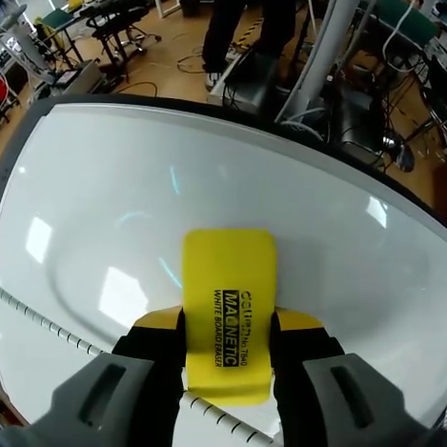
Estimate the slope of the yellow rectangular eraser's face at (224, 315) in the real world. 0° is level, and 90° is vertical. 3°
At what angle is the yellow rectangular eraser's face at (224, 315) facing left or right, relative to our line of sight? 2° right
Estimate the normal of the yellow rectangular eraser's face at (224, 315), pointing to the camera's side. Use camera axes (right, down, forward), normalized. x=0.02, y=-0.21, z=-0.98
